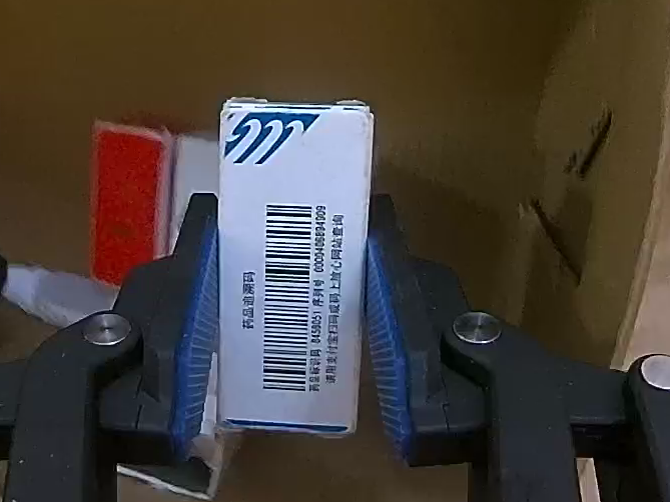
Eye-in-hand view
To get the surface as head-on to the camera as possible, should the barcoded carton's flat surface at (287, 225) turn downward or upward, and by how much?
Turn it 3° upward.
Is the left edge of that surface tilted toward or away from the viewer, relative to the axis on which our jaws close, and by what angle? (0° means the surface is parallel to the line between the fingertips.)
6° away from the viewer.
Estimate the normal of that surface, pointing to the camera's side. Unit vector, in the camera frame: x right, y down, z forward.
[-0.02, 0.10, -0.99]
